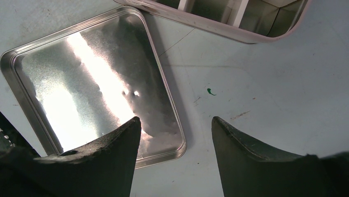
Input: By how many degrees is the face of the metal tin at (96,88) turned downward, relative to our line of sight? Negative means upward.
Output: 14
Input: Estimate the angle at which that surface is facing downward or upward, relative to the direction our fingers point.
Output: Up by 36 degrees.
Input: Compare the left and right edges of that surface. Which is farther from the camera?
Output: Left.
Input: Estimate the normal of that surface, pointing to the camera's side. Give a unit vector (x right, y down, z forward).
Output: [-0.08, 0.26, -0.96]
